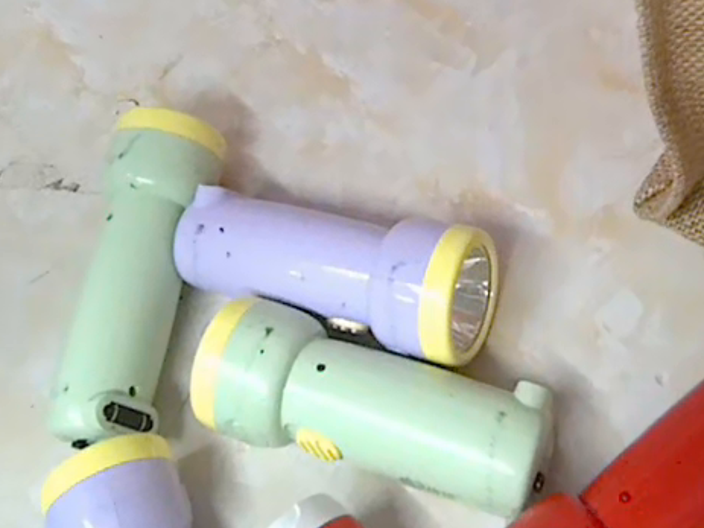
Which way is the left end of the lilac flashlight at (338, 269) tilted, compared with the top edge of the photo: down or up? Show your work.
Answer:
Ends: left (176, 227); right (494, 309)
Result: up
